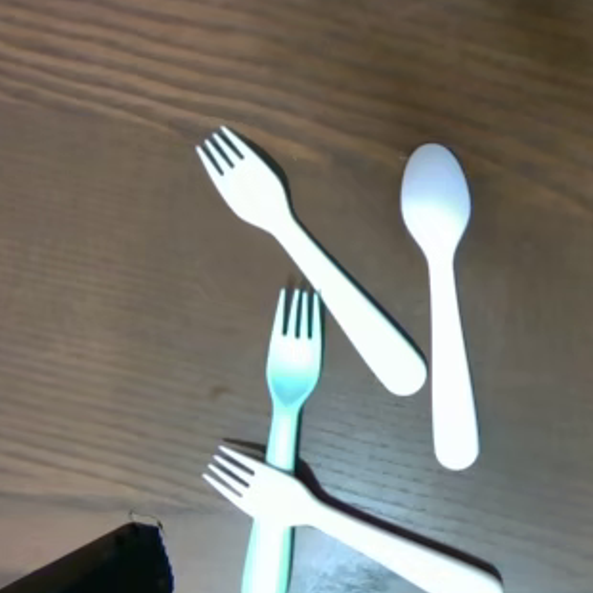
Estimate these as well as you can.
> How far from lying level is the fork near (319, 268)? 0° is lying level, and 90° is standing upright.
1°
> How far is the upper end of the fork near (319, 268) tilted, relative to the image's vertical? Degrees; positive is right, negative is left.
-40
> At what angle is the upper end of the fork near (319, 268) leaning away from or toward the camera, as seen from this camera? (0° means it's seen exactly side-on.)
Away by 10°
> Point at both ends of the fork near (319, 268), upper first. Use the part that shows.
(209, 135) and (418, 389)
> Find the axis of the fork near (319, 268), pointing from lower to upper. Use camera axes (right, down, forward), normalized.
x=-0.62, y=-0.77, z=0.15
